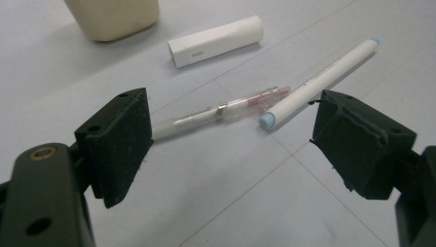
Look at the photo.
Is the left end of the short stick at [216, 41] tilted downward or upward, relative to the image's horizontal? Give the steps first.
Ends: left [171, 55]; right [263, 27]
Result: Downward.
